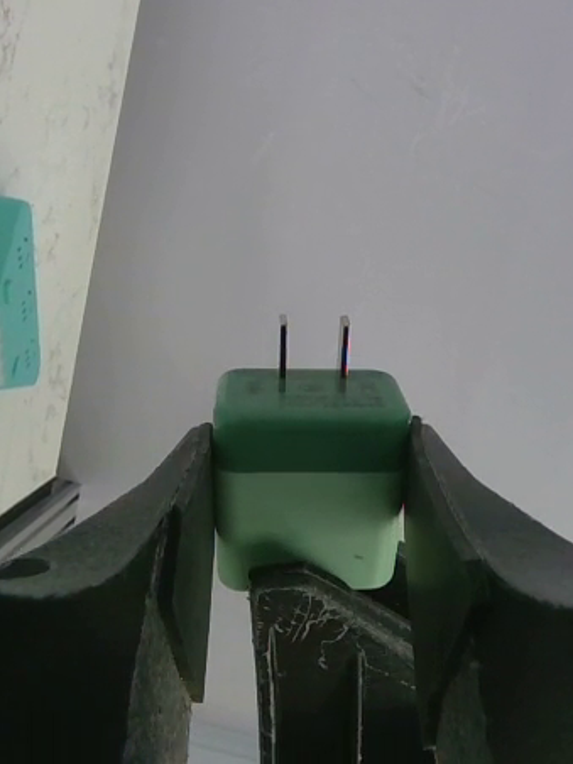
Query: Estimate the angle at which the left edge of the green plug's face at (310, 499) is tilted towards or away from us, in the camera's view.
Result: 7° towards us.
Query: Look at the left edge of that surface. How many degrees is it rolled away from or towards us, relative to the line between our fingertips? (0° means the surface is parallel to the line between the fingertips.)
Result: 6° towards us.
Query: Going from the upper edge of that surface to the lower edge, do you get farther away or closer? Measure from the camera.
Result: Farther away.
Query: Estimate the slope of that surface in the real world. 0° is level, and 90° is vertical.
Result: 78°.
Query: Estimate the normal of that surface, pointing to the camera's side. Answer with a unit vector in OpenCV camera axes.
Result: x=0.06, y=0.42, z=-0.90
